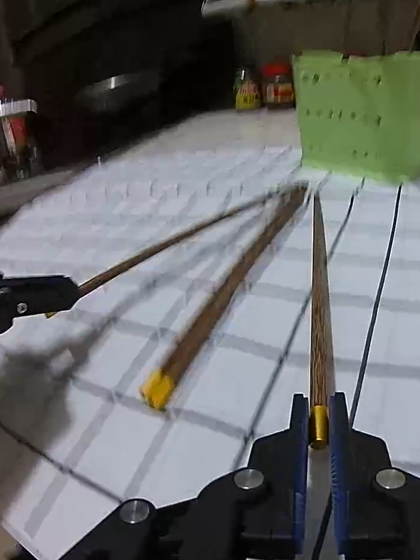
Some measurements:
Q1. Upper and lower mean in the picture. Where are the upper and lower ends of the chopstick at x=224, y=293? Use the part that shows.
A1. x=306, y=185 and x=149, y=405

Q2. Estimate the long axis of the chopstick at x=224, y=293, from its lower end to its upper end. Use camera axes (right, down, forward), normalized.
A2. x=0.46, y=-0.58, z=0.67

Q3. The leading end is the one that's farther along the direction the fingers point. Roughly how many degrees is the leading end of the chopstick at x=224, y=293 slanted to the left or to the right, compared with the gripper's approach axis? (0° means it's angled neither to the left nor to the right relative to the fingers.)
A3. right by 17°

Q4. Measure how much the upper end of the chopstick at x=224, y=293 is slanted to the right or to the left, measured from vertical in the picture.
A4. right by 35°

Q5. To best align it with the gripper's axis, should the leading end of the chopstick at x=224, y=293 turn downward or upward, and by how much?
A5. turn it down by 27°

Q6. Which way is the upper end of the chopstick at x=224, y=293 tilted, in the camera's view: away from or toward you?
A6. away

